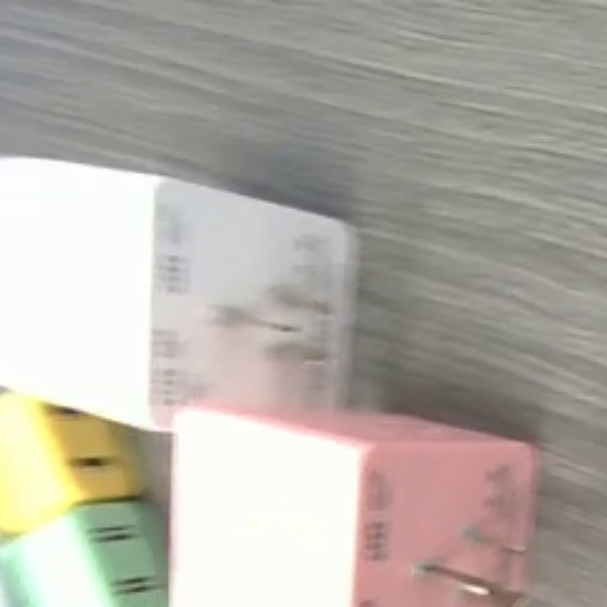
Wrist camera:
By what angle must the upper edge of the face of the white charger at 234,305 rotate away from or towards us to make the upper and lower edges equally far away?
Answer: turn it 5° away from us
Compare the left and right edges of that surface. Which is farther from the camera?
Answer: the right edge
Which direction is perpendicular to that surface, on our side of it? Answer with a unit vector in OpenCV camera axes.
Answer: [0.62, 0.07, -0.78]
